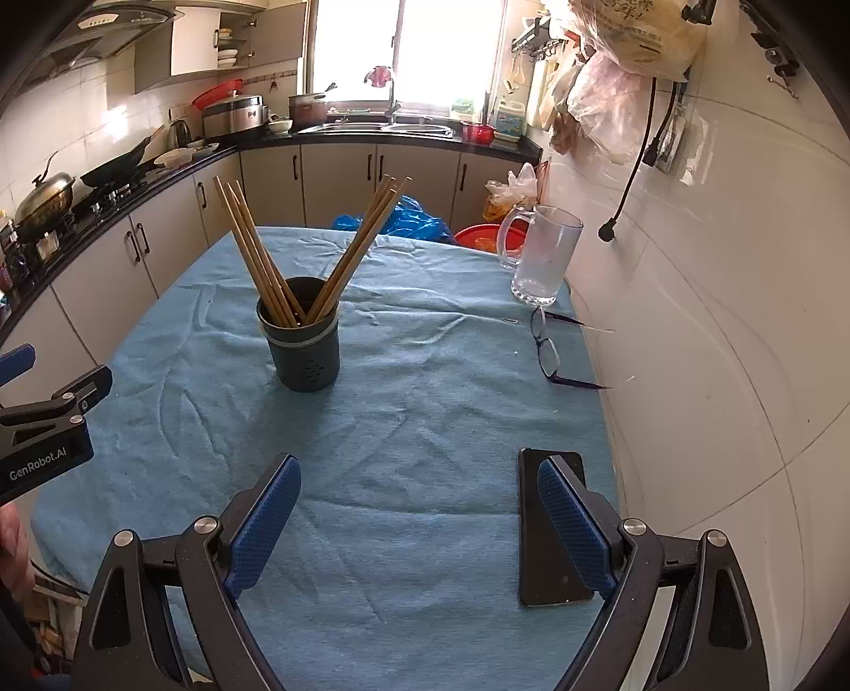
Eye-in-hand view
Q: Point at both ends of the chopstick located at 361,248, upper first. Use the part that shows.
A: 407,176 and 320,322
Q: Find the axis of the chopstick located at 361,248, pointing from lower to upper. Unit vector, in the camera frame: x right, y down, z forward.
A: (0.55, -0.71, -0.43)
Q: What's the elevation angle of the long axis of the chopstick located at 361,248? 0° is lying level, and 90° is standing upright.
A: 60 deg
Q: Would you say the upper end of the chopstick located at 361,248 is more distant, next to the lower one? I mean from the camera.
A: Nope
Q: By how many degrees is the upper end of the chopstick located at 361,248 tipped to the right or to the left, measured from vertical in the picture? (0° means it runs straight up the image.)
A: Right by 31 deg
